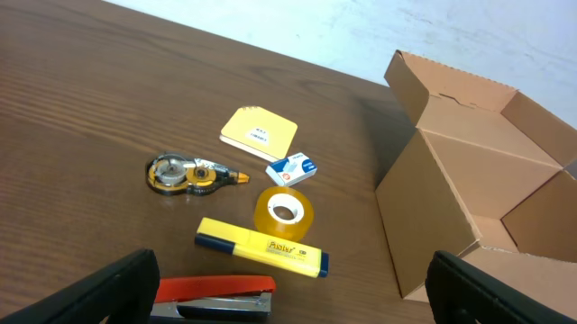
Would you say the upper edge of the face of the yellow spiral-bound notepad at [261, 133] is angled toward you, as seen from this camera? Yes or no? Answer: No
